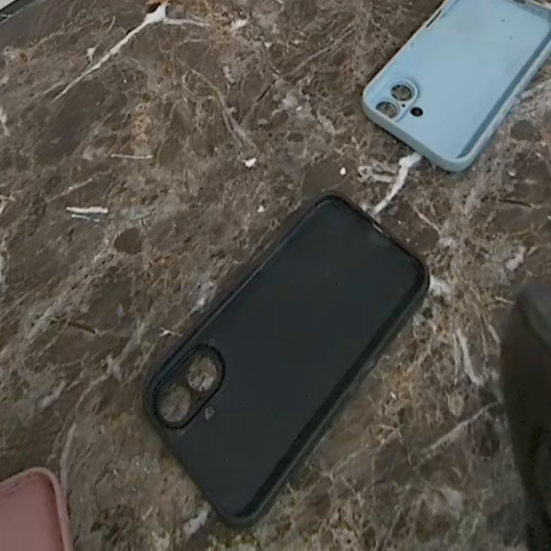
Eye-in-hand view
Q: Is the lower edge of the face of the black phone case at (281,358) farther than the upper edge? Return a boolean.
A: false
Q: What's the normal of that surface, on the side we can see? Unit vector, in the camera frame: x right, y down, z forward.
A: [-0.06, -0.47, -0.88]
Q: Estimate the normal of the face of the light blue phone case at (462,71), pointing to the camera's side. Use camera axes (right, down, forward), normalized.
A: [-0.05, -0.47, -0.88]
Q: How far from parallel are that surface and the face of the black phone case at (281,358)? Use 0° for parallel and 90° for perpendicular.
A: 1 deg
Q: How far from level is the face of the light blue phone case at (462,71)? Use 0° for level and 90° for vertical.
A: 1 deg
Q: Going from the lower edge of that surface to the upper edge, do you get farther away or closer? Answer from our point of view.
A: farther away
